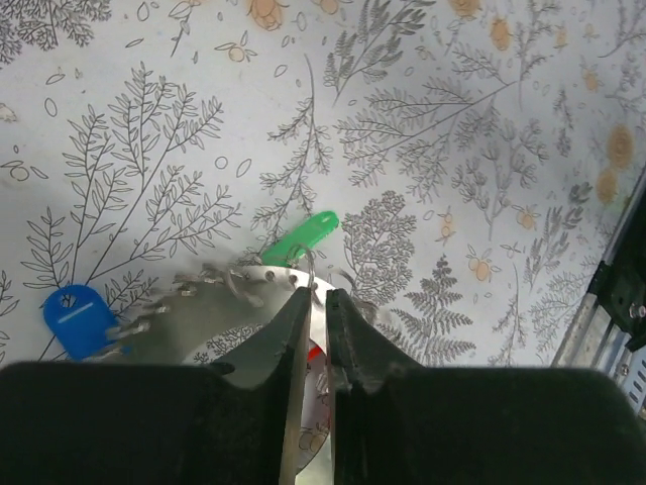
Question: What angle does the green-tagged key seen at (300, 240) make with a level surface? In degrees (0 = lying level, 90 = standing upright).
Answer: 3 degrees

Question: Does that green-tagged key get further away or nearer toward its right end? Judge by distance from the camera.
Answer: Further away

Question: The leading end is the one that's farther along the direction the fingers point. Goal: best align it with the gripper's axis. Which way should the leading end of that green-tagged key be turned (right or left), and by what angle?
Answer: Turn it 46 degrees left

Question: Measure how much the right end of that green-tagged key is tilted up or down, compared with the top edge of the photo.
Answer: 37 degrees up

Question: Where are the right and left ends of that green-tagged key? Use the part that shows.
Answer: (335, 214) and (265, 267)

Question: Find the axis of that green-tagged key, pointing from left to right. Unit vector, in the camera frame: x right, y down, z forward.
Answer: (0.72, -0.56, 0.40)

